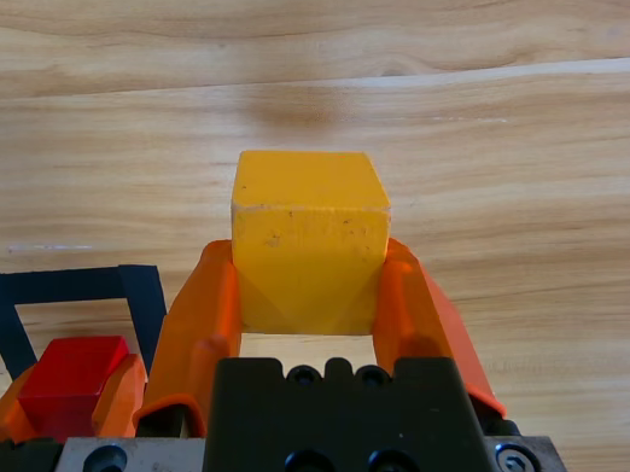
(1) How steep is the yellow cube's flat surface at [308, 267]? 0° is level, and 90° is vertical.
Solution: 1°
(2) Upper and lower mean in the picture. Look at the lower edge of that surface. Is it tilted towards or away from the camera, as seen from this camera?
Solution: Away from the camera
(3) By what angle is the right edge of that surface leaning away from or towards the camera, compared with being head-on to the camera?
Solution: Away from the camera by 3°
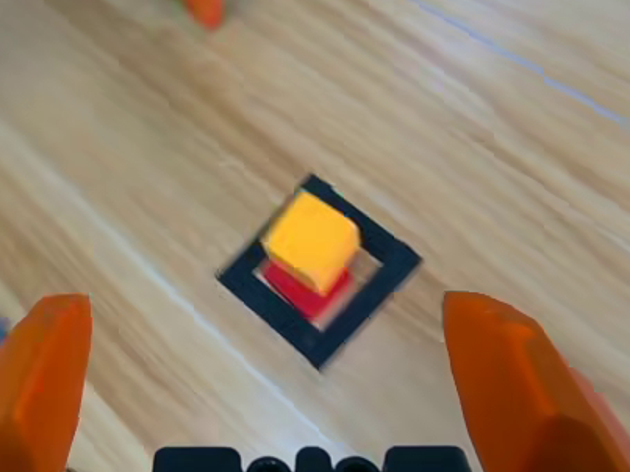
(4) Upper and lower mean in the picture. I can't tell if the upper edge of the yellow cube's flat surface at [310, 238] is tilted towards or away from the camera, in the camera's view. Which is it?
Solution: Away from the camera
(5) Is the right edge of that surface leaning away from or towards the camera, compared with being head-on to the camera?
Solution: Towards the camera
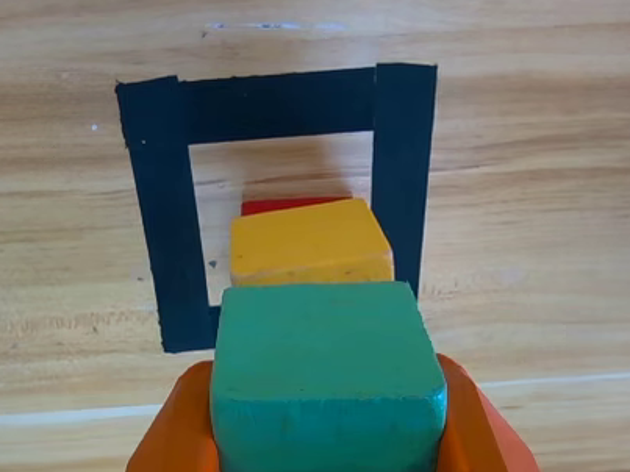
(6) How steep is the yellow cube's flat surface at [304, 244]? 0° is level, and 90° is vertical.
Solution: 89°
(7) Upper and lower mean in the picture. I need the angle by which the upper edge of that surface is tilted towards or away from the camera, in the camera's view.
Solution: Away from the camera by 64°
